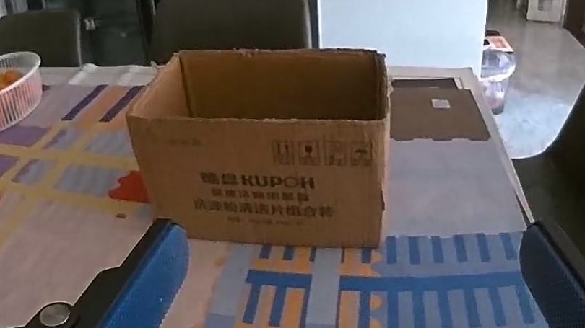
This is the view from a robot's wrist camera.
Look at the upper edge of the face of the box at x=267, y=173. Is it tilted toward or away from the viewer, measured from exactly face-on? toward
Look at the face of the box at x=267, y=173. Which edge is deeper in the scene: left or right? left
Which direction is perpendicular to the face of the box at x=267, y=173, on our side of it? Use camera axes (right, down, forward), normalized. x=-0.15, y=0.62, z=-0.77
